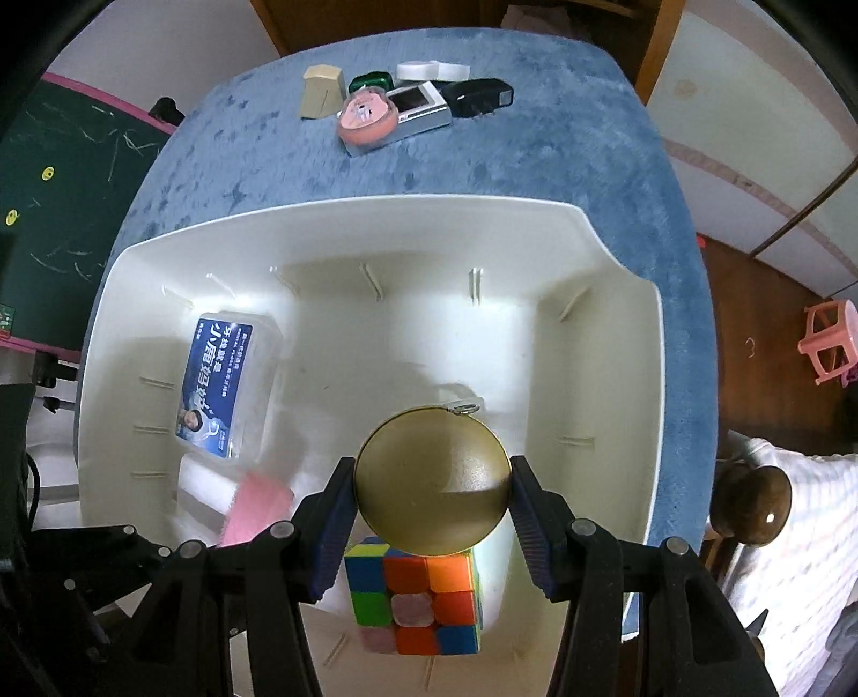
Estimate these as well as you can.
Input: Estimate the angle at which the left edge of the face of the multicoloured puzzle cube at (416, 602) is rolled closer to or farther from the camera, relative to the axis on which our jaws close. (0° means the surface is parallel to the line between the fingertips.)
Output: Farther by 7°.
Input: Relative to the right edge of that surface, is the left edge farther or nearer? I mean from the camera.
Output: Farther.
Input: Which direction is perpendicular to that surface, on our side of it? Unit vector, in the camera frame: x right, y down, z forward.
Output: x=-0.13, y=-0.25, z=-0.96
